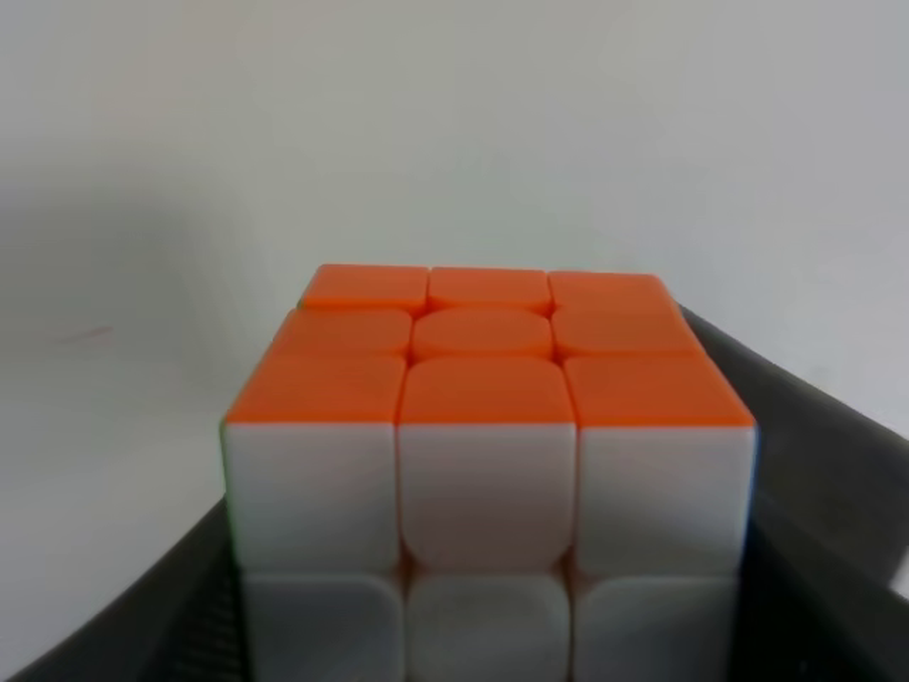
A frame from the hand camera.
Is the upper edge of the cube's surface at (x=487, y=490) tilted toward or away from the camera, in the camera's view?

toward

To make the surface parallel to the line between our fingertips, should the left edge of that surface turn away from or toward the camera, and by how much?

0 deg

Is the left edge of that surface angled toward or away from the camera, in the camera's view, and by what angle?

3 deg toward

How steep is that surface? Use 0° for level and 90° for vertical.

19 deg

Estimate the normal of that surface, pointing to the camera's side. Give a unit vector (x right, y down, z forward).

[0.01, 0.37, -0.93]

